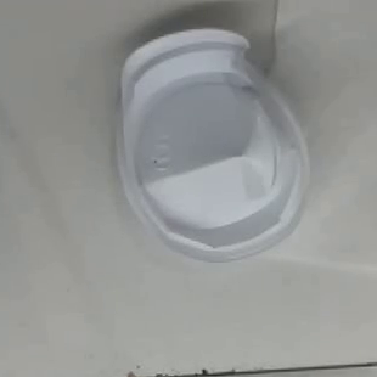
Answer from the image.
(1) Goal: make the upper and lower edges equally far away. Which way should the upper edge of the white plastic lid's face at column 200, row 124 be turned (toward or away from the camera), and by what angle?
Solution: turn it 7 degrees toward the camera
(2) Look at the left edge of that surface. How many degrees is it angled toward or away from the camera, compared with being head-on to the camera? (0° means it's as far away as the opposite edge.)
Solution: 7 degrees away
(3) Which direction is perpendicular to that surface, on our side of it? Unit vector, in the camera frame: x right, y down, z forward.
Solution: (-0.13, -0.05, -0.99)
